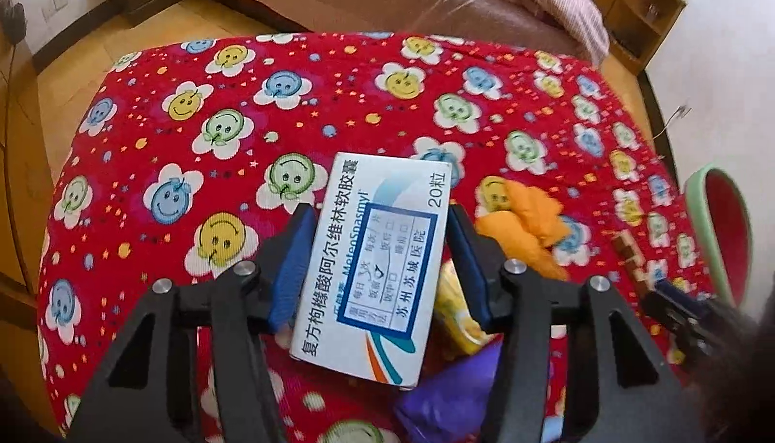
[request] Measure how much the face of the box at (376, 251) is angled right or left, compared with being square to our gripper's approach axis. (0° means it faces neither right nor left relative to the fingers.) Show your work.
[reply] Normal (right, down, forward): (-0.11, -0.21, -0.97)
Fingers: (-0.02, -0.53, 0.85)
Result: left by 11°
